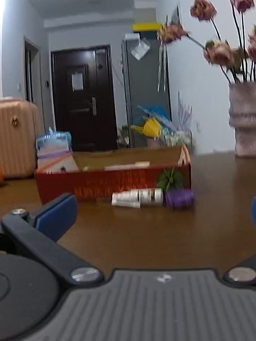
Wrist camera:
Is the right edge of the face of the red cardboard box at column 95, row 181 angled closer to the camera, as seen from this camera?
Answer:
Yes.
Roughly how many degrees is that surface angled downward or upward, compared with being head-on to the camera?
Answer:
Downward by 18 degrees.
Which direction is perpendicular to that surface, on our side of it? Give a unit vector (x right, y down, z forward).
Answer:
[-0.15, 0.27, -0.95]
